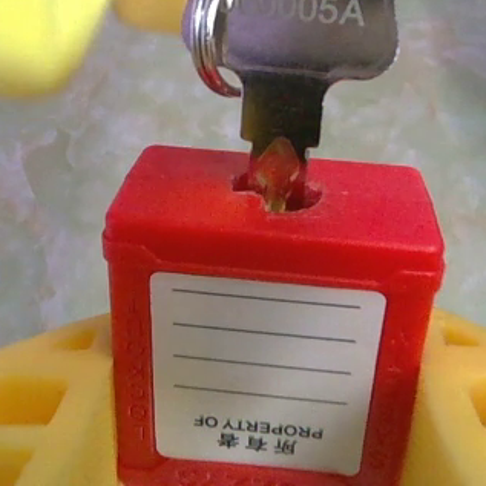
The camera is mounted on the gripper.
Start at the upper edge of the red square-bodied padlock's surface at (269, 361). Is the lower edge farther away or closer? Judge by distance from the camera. Farther away
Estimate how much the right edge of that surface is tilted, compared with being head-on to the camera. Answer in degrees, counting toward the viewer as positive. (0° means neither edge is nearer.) 5
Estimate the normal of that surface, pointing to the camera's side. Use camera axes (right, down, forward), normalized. [-0.10, 0.45, -0.89]
